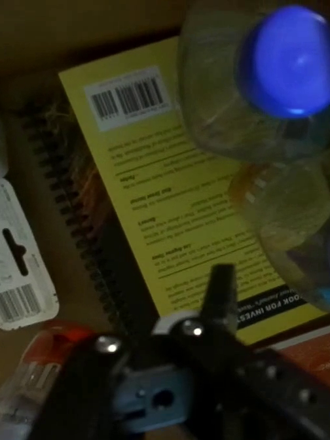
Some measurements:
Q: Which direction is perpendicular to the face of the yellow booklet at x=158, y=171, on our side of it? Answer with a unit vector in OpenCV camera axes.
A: (-0.04, 0.19, -0.98)
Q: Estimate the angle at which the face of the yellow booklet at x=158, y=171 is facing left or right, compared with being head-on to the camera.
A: 3 degrees left
